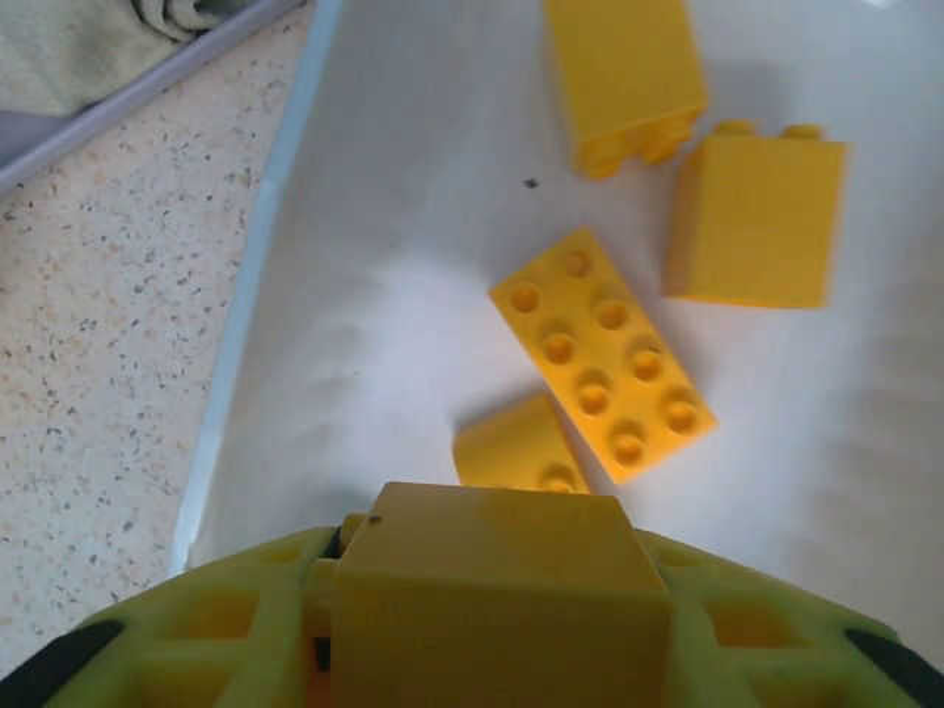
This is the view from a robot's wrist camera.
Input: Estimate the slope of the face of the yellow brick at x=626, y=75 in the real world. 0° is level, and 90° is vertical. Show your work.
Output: Normal (right, down, forward): (-0.17, 0.07, -0.98)
Up: (-0.14, 0.07, -0.99)
Result: 2°
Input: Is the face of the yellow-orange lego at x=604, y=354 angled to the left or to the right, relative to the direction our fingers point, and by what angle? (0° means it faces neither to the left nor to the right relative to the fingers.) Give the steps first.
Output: Normal (right, down, forward): (-0.15, 0.06, -0.99)
Fingers: (0.02, -0.46, 0.89)
Result: 8° left
